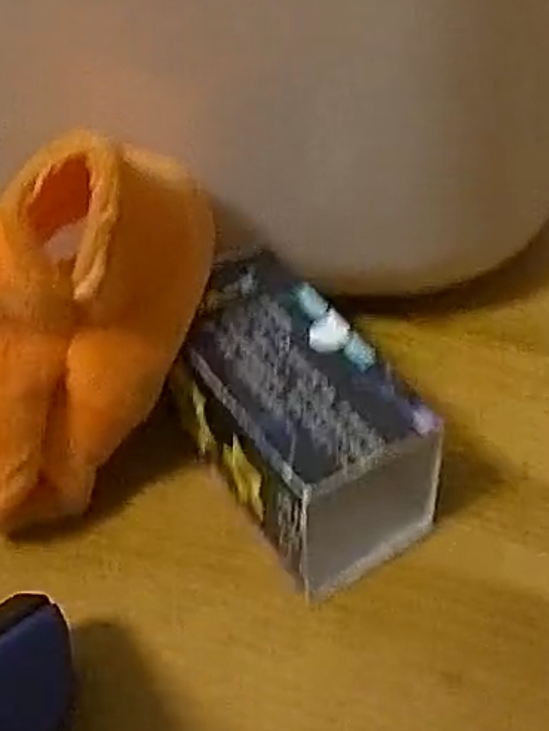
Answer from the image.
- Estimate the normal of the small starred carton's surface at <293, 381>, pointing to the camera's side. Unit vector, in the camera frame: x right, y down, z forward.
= x=-0.11, y=-0.67, z=-0.73
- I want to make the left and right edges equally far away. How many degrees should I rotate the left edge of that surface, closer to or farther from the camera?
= turn it closer to the camera by 7°
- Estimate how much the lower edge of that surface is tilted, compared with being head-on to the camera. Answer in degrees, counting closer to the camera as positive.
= 42
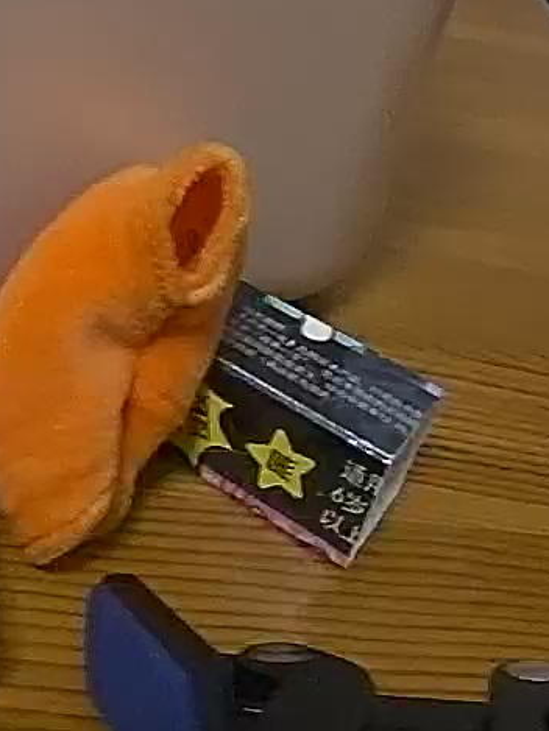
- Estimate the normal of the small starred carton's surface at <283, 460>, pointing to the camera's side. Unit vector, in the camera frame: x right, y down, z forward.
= x=-0.43, y=0.34, z=-0.83
